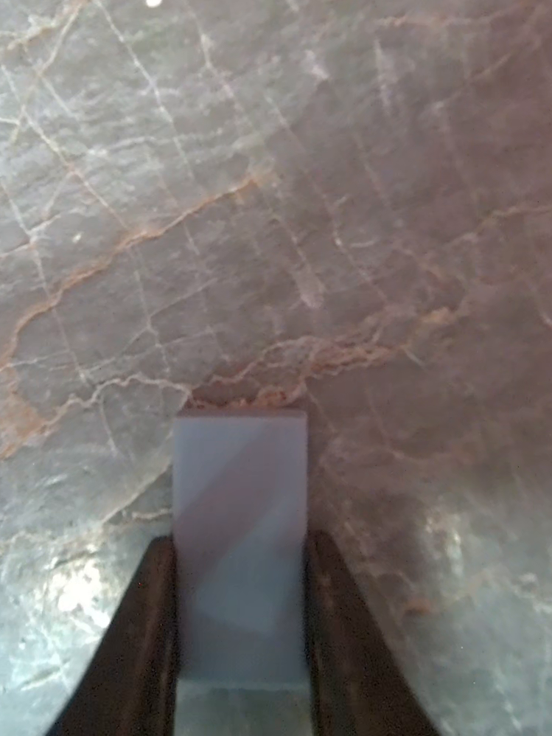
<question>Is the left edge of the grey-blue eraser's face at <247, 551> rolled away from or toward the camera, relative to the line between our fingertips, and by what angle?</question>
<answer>Away by 3°</answer>
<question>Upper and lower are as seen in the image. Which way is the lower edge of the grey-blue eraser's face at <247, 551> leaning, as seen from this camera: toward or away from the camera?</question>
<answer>Away</answer>
